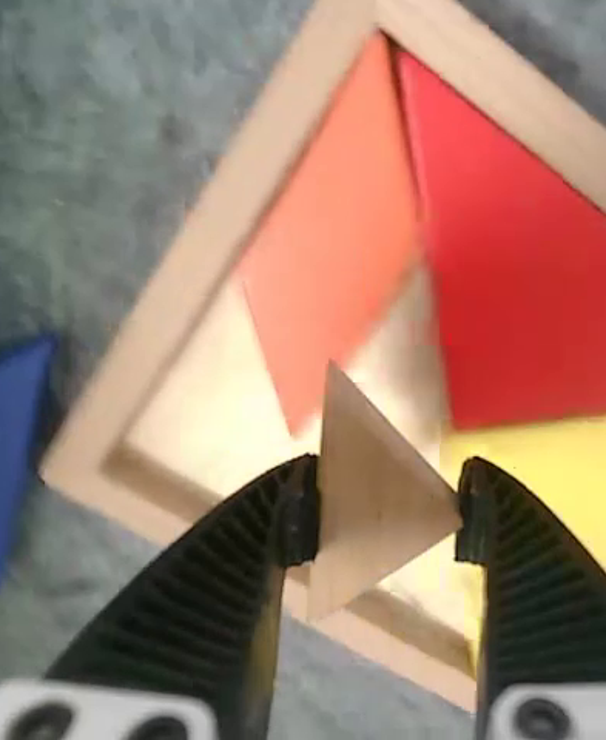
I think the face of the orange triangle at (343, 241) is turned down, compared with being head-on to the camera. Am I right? yes
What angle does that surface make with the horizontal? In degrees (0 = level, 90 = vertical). 3°
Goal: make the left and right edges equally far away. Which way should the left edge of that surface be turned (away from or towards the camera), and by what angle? turn it towards the camera by 4°
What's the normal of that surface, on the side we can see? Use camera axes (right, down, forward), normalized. (-0.11, 0.42, -0.90)
